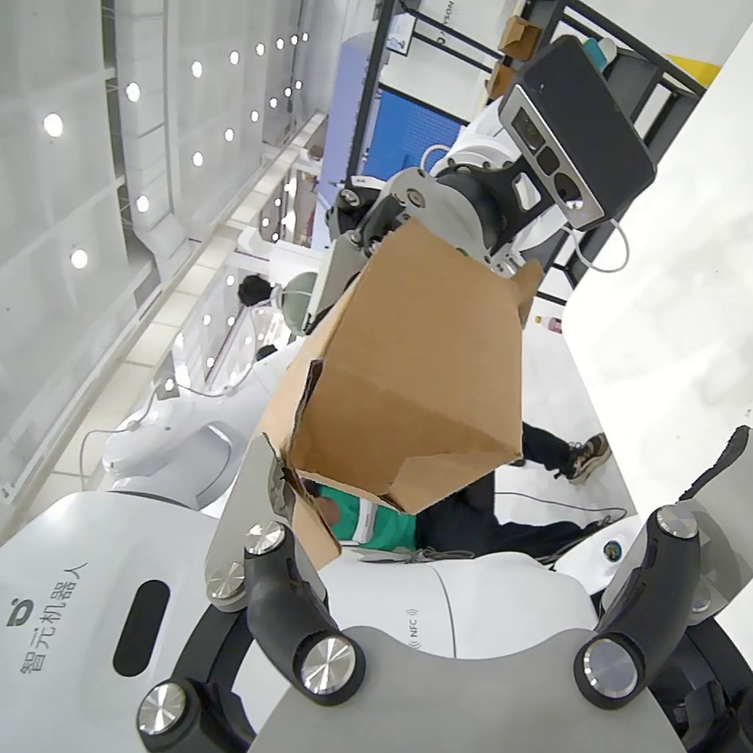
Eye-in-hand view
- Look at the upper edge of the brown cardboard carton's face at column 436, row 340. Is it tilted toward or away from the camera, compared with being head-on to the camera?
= away
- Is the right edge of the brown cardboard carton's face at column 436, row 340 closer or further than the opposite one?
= further
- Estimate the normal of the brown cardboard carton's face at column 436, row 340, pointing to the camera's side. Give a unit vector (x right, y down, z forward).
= [0.33, -0.55, -0.77]
